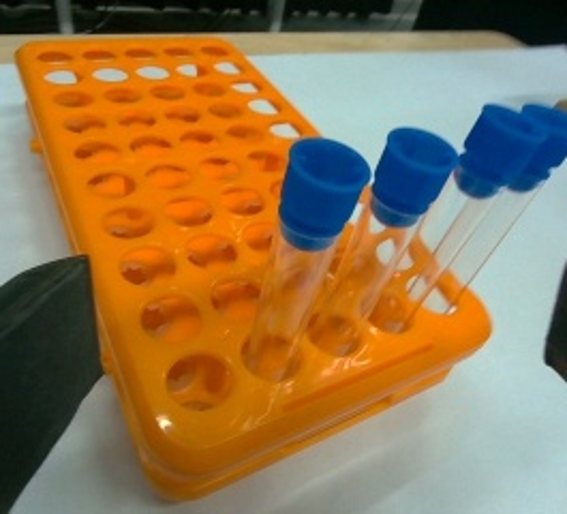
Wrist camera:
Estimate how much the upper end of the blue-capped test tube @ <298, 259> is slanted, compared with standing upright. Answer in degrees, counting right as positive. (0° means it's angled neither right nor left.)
0

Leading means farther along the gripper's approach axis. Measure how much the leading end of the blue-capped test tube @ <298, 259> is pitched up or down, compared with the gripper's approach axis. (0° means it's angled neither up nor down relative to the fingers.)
Down by 60°.

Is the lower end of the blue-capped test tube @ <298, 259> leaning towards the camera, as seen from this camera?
No.

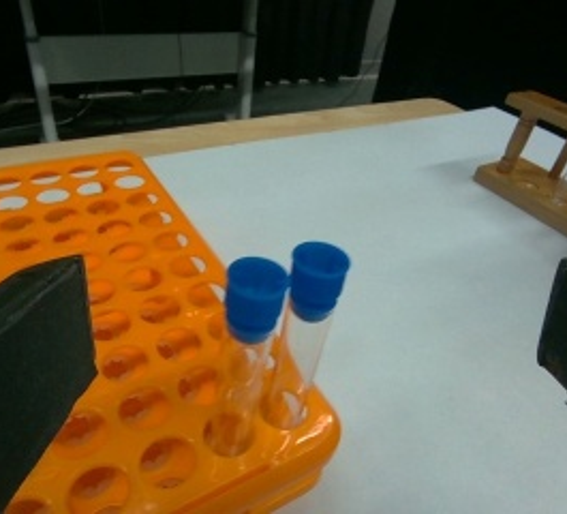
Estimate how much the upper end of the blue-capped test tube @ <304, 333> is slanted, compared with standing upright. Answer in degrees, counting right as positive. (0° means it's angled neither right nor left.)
1

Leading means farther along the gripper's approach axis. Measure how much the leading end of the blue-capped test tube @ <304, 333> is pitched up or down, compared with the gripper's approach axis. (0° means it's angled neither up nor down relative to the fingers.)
Down by 70°.

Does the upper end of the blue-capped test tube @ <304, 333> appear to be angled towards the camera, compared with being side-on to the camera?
Yes.

